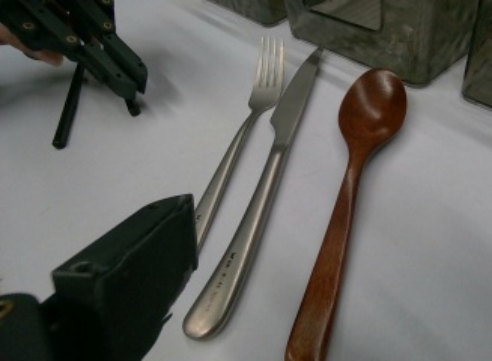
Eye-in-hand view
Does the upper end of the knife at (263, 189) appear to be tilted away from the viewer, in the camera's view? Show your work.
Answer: Ends: upper (315, 46); lower (208, 342)
Axis, lower to upper (right, down, forward): x=0.31, y=-0.78, z=0.55
Result: Yes
